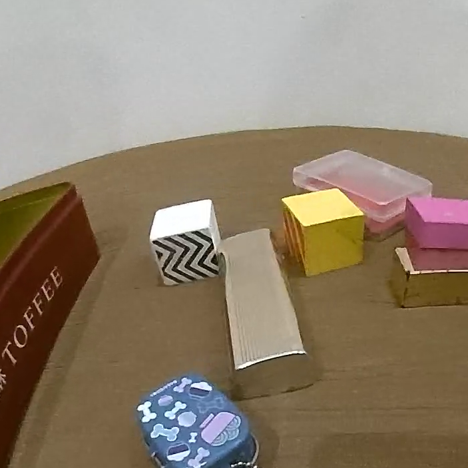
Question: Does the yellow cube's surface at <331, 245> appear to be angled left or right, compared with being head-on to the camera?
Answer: Right.

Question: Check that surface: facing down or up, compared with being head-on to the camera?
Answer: Down.

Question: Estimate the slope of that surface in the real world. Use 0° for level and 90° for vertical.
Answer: 84°.

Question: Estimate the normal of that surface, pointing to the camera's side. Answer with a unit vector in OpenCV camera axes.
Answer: (0.24, 0.40, -0.89)

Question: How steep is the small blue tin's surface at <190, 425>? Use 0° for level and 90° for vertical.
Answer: 5°.

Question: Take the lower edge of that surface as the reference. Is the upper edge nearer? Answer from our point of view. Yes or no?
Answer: No.

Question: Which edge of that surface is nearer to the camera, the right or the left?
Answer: The right edge.

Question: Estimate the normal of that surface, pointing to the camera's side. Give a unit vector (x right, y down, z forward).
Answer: (-0.13, -0.88, -0.45)

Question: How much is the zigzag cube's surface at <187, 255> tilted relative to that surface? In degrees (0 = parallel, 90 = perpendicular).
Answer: 90°.

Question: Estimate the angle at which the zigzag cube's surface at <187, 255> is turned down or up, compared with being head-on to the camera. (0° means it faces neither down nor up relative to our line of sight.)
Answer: Down by 30°.

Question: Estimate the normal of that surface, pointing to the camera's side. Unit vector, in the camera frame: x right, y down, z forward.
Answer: (0.03, 0.45, -0.89)

